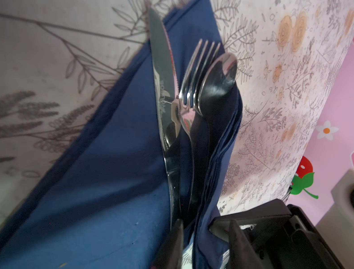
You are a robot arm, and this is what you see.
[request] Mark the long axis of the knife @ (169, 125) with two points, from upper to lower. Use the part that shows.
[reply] (159, 8) and (177, 226)
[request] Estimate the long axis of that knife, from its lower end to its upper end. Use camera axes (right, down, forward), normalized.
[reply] (-0.05, -0.90, -0.44)
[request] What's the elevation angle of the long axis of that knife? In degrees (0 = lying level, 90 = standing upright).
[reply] 0 degrees
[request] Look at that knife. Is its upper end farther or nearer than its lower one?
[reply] nearer
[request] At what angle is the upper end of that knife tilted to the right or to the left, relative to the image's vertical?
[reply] 5 degrees left
